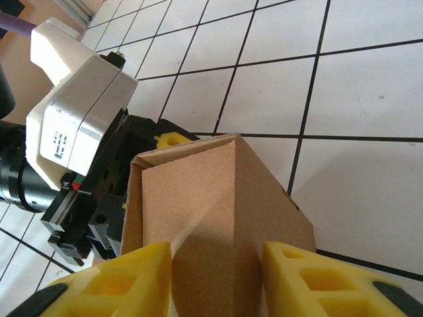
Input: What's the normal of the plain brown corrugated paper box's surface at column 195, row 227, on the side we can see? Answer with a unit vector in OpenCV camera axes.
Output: (-0.56, -0.30, -0.77)
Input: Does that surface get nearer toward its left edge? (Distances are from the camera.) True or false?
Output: false
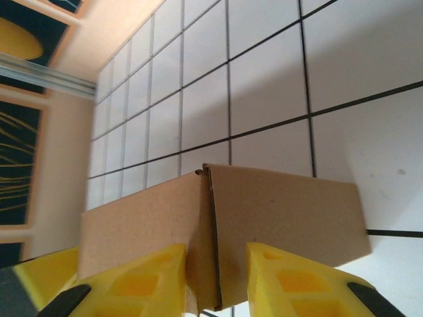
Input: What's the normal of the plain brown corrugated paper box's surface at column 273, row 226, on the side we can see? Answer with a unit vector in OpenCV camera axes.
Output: (0.66, -0.25, -0.70)
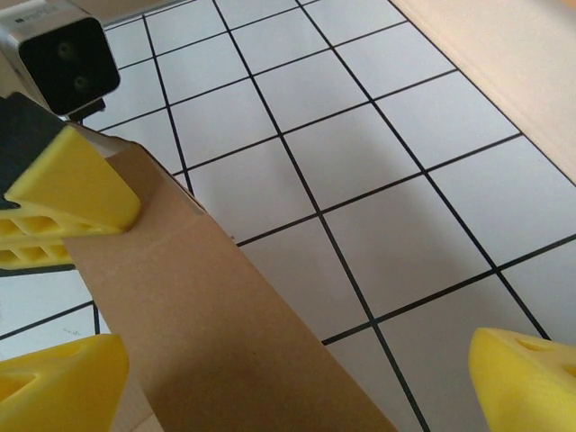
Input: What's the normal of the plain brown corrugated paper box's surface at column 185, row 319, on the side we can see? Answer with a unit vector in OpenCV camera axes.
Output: (-0.04, -0.56, -0.82)
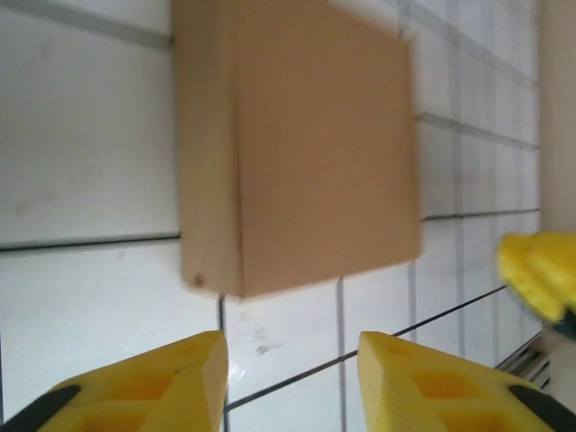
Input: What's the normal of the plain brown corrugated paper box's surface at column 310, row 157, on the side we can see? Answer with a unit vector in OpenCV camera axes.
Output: (0.64, -0.02, -0.76)
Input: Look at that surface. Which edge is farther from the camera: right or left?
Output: right
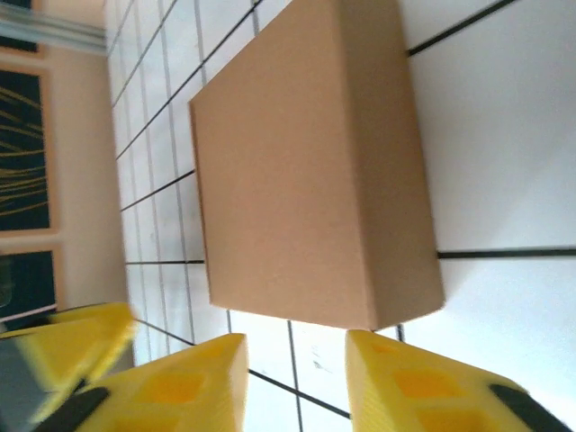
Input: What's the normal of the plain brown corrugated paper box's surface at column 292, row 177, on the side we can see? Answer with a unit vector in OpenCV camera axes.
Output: (-0.79, 0.03, -0.62)
